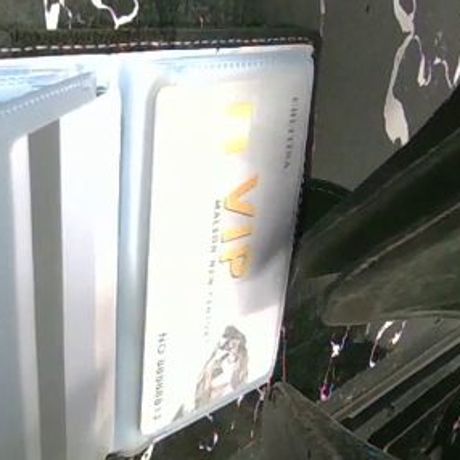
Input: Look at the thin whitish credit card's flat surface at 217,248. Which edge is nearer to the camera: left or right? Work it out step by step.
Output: Normal (right, down, forward): (0.75, 0.25, -0.61)
Result: Left
